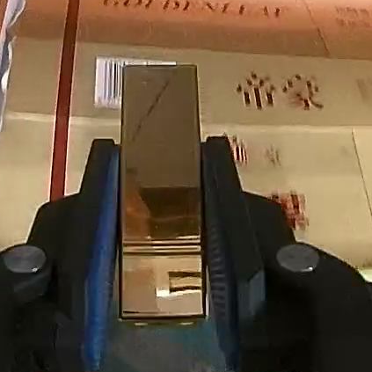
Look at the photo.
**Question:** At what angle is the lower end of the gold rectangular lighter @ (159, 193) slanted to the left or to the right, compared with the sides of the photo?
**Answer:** 2° to the left

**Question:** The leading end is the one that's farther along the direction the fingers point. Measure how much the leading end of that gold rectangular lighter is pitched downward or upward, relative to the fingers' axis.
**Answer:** 42° upward

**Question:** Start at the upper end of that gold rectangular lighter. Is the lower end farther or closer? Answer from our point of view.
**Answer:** closer

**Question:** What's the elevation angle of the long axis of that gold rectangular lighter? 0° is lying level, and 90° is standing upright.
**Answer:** 16°

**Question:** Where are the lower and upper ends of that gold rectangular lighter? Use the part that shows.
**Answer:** (155, 322) and (162, 64)

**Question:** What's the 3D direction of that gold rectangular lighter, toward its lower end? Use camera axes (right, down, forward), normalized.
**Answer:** [-0.01, 0.97, -0.24]

